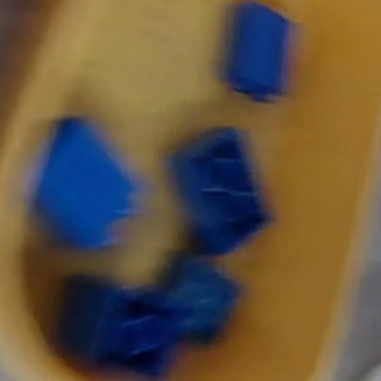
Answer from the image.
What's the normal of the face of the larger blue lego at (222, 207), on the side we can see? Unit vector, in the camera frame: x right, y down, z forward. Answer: x=0.39, y=0.07, z=-0.92
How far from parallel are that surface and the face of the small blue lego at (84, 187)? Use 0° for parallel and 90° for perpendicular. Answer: 15°
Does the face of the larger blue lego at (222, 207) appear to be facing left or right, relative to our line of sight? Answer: right
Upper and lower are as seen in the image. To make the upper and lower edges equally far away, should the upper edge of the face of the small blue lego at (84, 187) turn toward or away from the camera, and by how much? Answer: 0°
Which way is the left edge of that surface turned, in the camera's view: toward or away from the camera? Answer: toward the camera
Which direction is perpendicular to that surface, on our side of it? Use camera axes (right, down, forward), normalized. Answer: x=0.61, y=0.01, z=-0.79
